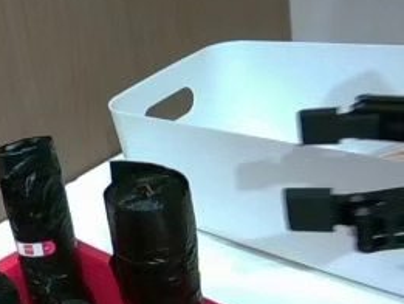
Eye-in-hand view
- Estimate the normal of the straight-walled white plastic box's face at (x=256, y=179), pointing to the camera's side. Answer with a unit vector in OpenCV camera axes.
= [-0.58, 0.49, -0.65]
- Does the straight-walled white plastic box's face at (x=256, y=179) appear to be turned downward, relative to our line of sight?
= yes
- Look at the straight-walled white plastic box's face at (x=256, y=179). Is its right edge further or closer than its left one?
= closer
